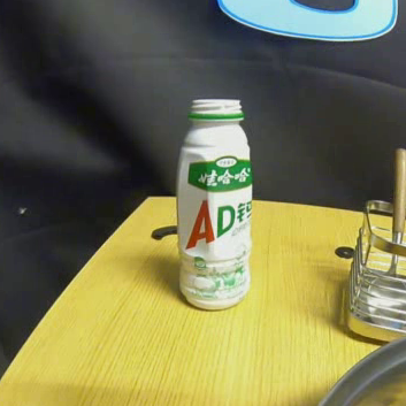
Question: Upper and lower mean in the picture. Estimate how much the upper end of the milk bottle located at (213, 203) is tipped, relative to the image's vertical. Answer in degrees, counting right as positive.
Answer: 2

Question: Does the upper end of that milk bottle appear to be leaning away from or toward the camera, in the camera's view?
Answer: toward

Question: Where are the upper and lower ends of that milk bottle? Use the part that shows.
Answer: (218, 98) and (211, 310)

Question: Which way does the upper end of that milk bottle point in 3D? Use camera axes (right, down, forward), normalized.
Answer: x=0.01, y=-0.99, z=-0.14

